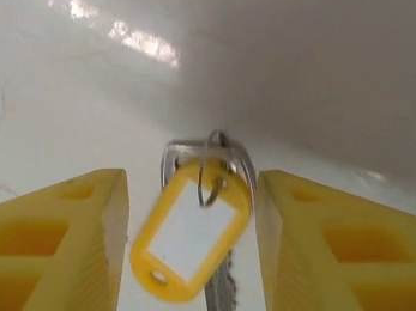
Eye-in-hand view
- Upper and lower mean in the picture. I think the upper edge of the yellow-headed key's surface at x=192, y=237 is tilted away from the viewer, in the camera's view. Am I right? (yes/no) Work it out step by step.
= Normal (right, down, forward): [-0.25, 0.46, -0.86]
Result: no
